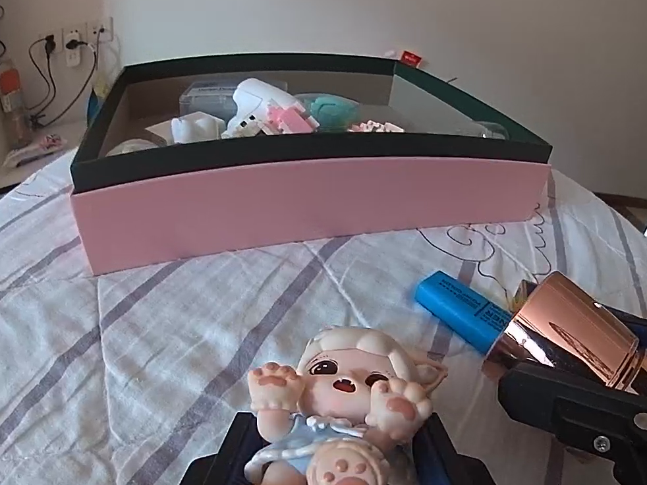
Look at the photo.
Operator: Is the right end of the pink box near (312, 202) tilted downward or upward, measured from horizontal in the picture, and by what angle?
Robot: Upward by 6°
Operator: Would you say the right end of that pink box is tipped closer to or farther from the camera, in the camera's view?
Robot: Farther from the camera
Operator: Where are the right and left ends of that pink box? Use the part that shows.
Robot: (551, 191) and (76, 241)
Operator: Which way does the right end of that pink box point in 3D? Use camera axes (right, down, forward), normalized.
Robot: [0.94, -0.13, 0.31]
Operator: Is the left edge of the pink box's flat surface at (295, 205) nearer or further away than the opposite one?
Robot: Nearer
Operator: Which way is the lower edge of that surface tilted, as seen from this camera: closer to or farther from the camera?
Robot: Farther from the camera
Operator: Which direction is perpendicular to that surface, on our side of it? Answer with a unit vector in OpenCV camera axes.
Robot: [0.33, 0.54, -0.77]
